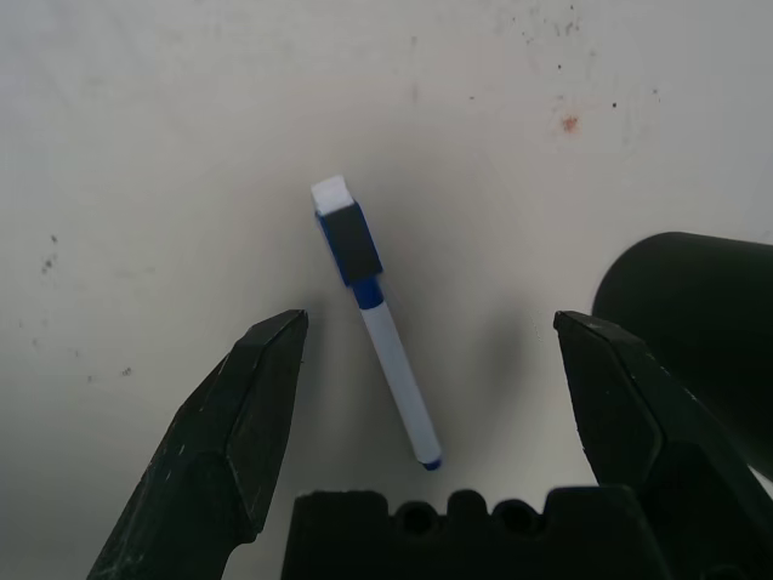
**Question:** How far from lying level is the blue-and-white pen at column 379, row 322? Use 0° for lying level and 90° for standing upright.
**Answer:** 6 degrees

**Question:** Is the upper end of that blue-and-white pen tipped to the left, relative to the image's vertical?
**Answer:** yes

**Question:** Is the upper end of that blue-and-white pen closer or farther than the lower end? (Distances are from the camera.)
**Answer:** closer

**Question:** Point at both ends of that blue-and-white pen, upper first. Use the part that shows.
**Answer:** column 327, row 179 and column 433, row 469

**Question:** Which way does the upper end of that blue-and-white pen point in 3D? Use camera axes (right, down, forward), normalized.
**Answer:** x=-0.29, y=-0.85, z=-0.45

